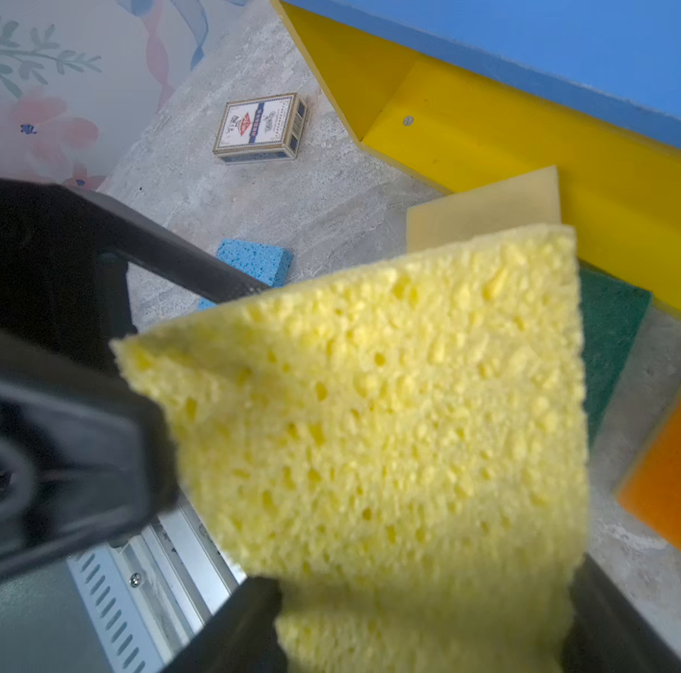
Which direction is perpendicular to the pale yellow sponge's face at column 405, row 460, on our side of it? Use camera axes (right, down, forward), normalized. (-0.21, 0.26, -0.94)
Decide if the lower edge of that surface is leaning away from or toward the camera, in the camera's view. Away from the camera.
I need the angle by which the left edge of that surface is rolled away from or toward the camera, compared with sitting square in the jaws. 0°.
